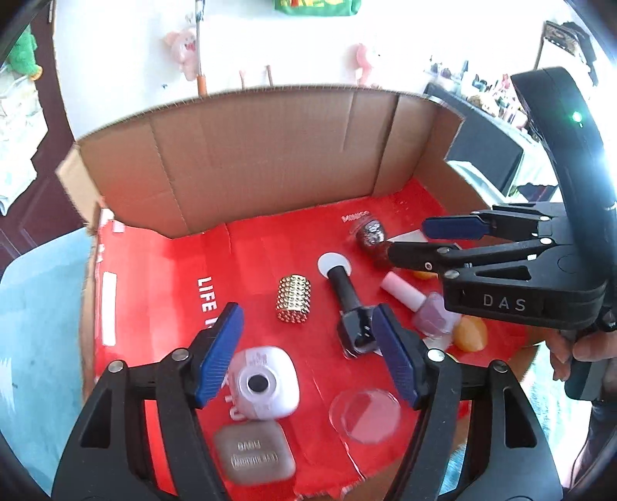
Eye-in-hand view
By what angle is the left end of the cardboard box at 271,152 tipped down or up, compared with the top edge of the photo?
down by 7 degrees
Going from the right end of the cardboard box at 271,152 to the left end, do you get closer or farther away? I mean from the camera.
closer
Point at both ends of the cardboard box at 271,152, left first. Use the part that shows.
63,206 and 489,156
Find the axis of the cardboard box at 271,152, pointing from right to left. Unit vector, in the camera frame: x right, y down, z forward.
(-0.94, 0.20, -0.29)
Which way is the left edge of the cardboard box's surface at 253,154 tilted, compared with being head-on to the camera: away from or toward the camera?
toward
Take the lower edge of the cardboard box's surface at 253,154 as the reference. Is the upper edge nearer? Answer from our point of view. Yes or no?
yes
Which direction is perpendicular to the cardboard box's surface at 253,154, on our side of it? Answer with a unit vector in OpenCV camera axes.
(0.36, 0.77, -0.52)
